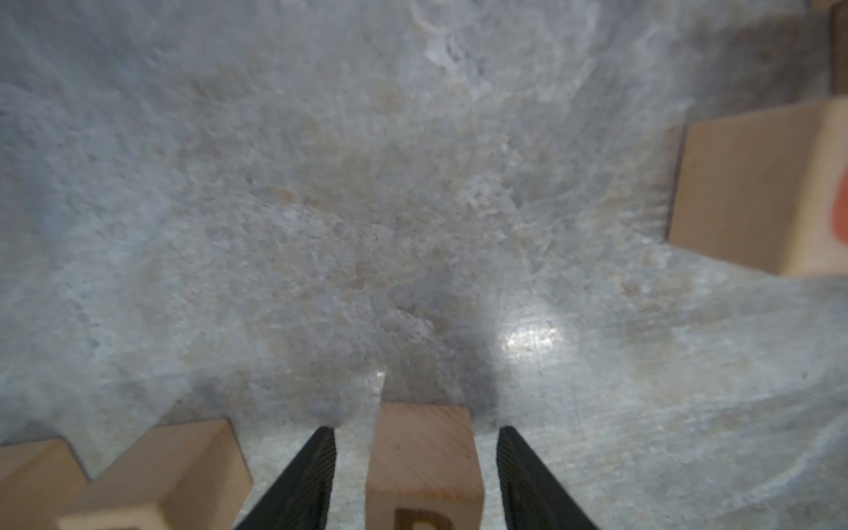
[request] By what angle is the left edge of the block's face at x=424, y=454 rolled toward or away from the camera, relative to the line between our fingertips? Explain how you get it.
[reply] Normal (right, down, forward): x=0.01, y=-0.96, z=-0.27
Line between the fingertips: x=1.00, y=0.00, z=0.02
Result: 0°
